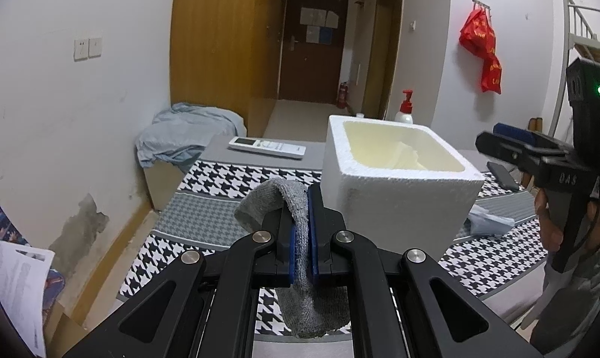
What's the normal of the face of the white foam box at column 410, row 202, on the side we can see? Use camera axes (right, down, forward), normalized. [-0.05, 0.53, -0.84]
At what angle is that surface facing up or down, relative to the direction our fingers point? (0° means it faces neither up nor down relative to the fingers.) Down by 5 degrees.
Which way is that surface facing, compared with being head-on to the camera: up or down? Down.
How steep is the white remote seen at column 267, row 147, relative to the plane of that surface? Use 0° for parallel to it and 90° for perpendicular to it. 2 degrees.
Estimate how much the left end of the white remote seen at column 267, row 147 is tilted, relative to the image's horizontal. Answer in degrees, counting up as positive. 8
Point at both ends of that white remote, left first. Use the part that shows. column 229, row 142 and column 305, row 153
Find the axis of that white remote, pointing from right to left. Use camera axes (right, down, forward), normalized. [-0.99, -0.14, 0.01]
